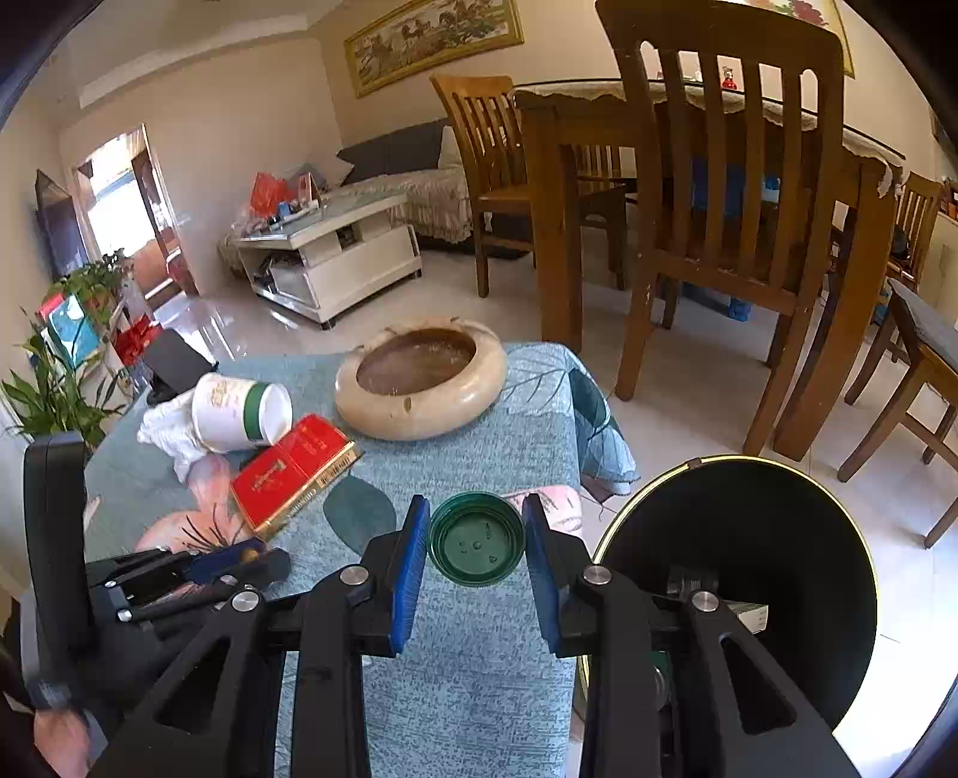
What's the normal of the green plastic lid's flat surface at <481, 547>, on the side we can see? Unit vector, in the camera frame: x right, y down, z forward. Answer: [-0.07, -0.46, -0.88]
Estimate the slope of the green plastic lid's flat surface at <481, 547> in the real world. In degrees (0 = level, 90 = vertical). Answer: 22°
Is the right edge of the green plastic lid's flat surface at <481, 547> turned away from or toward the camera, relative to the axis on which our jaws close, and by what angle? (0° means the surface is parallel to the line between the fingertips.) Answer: toward the camera by 5°
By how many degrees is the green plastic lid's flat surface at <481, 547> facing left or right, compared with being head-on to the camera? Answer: left by 4°
